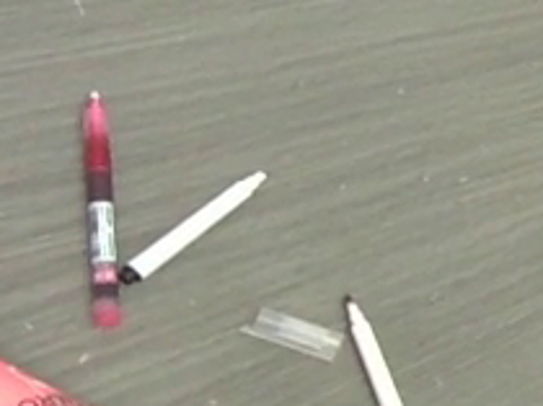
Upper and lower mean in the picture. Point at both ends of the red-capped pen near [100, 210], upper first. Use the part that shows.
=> [93, 91] and [107, 327]
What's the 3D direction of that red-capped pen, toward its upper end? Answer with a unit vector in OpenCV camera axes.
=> [-0.10, -0.89, 0.45]
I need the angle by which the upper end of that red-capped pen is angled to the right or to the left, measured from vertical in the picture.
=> Left by 3 degrees.
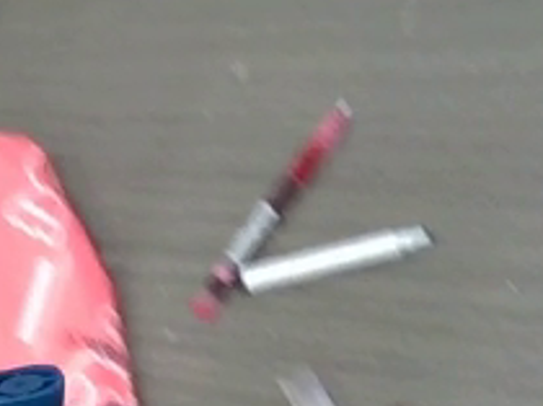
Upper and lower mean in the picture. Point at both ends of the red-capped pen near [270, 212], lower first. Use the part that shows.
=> [194, 314] and [350, 105]
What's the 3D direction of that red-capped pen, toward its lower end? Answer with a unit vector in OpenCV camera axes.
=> [-0.56, 0.76, -0.32]
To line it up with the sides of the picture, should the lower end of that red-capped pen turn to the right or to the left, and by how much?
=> Turn it right by 37 degrees.
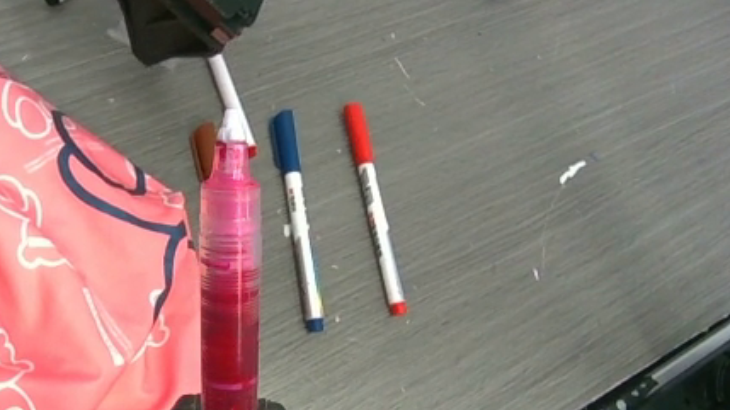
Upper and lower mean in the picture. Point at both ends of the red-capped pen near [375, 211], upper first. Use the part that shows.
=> [352, 103] and [398, 315]
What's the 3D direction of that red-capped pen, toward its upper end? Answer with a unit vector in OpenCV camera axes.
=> [-0.22, -0.94, 0.25]
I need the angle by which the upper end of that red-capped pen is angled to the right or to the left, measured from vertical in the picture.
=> Left by 12 degrees.
